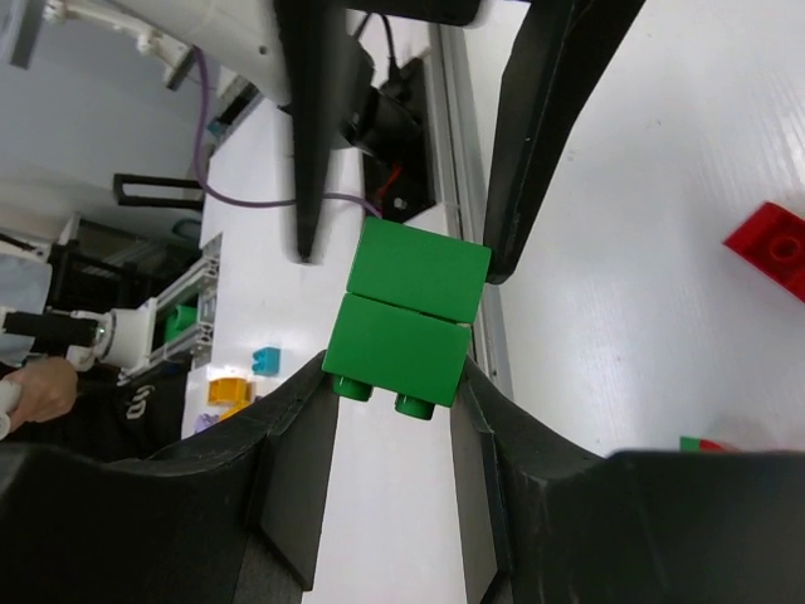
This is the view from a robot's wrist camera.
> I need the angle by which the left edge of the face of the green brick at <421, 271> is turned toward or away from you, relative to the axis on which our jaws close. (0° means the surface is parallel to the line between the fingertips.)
2° toward
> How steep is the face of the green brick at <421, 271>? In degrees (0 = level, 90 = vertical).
47°
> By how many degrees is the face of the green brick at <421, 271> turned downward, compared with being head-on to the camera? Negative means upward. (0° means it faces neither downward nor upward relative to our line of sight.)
-13
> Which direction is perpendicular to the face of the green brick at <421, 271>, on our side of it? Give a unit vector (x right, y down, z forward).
x=0.01, y=-0.17, z=-0.99
